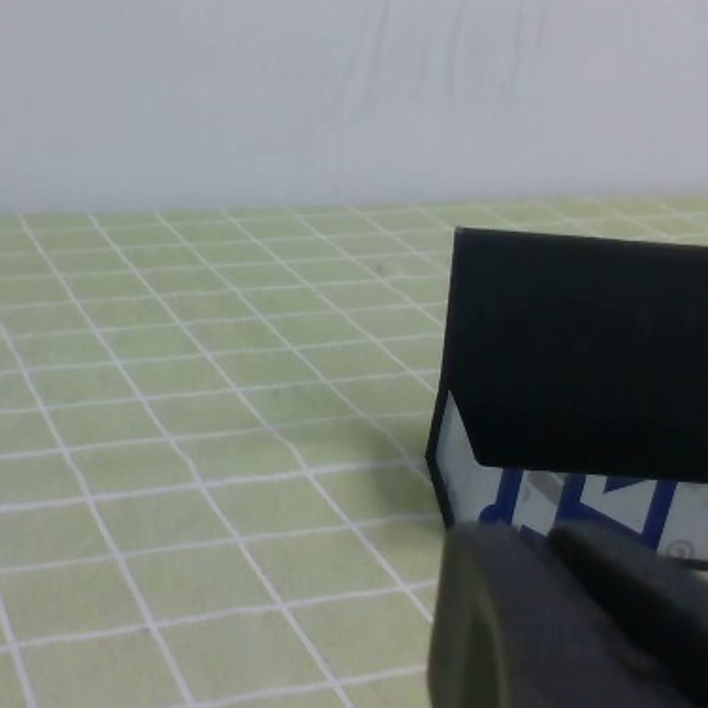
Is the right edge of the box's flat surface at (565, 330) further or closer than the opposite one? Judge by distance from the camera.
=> further
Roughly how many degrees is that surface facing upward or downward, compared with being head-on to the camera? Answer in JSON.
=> {"direction": "up", "degrees": 6}
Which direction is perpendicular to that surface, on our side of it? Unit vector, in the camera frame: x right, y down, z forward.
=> (0.19, -0.08, -0.98)
